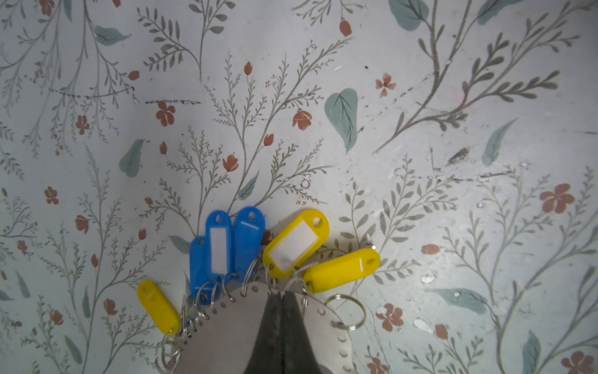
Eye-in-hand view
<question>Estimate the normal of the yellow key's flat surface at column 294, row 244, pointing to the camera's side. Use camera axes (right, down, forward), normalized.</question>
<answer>(0.02, 0.08, -1.00)</answer>
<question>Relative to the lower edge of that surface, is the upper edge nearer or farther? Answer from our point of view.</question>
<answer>nearer</answer>
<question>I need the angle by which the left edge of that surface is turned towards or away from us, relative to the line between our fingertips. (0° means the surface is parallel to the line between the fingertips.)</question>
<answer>away by 5 degrees</answer>
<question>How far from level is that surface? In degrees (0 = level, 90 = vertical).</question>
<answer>10 degrees</answer>
